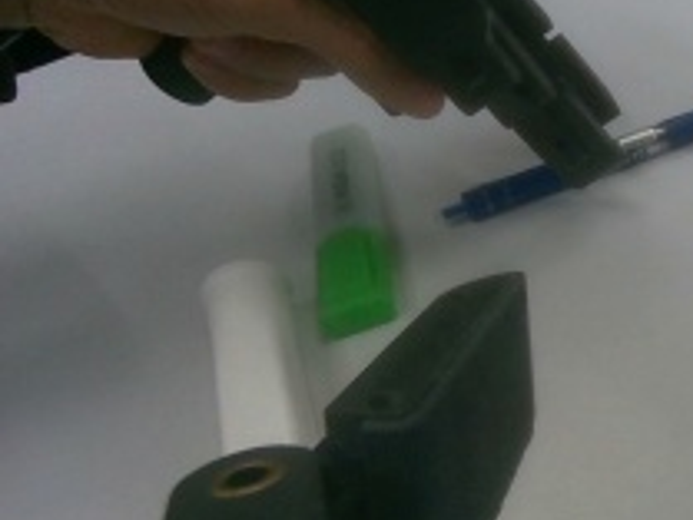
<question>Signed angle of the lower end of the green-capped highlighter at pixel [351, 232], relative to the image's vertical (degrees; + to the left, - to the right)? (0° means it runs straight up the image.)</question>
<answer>-7</answer>
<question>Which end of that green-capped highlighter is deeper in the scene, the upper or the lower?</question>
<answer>upper</answer>
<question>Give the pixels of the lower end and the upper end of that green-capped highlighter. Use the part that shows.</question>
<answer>[363, 334] and [338, 127]</answer>
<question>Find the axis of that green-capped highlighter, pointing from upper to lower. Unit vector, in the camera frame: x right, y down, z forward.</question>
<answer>(0.06, 0.63, -0.78)</answer>
